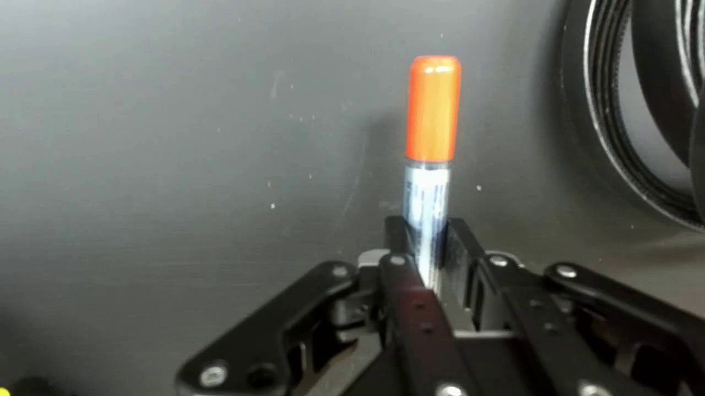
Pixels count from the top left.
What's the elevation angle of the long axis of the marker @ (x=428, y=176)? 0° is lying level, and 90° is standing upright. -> 3 degrees
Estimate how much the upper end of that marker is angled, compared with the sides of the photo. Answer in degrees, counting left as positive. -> -3
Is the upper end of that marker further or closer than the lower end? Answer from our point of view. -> Closer
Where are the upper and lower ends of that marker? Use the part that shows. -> (x=434, y=56) and (x=423, y=292)
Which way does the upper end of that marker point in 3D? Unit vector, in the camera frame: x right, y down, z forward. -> [-0.01, -0.97, -0.26]
